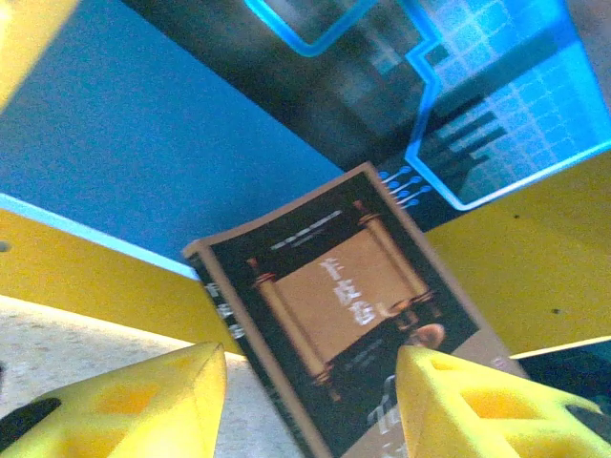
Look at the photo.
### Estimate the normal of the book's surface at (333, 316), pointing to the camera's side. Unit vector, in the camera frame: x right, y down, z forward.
x=0.19, y=-0.35, z=-0.92

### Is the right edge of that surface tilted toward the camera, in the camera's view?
no

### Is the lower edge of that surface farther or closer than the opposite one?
closer

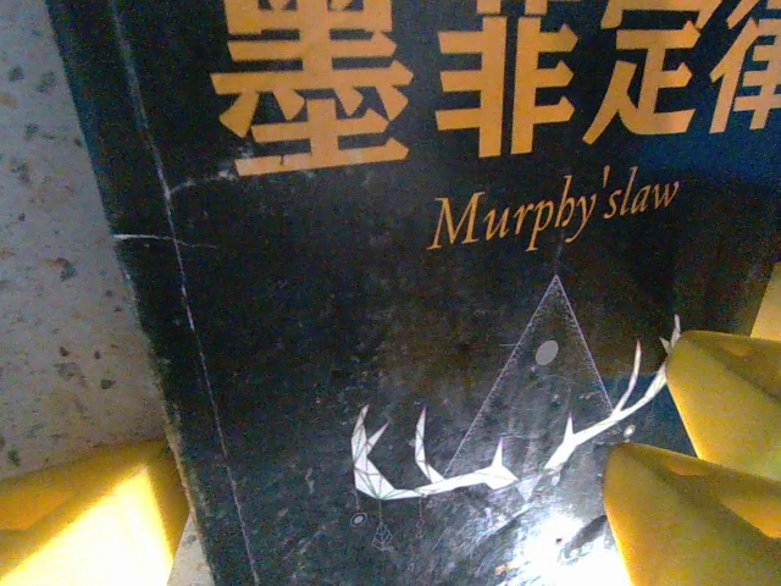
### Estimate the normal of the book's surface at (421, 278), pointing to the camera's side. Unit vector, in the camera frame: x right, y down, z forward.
x=0.39, y=0.37, z=-0.85

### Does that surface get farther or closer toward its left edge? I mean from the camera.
closer

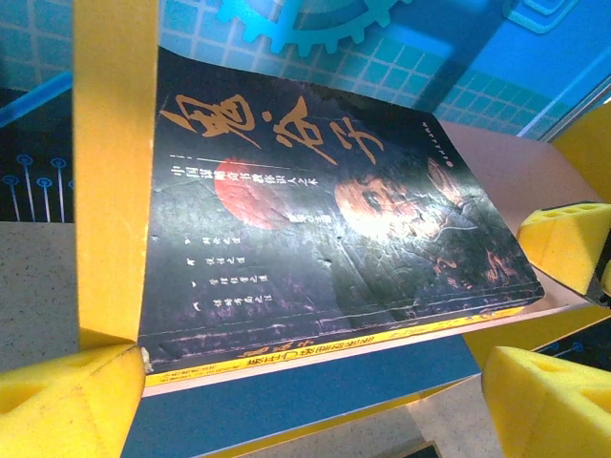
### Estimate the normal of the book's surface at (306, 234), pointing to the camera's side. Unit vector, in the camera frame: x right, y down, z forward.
x=0.39, y=-0.56, z=-0.74

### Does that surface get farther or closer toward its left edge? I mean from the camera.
closer

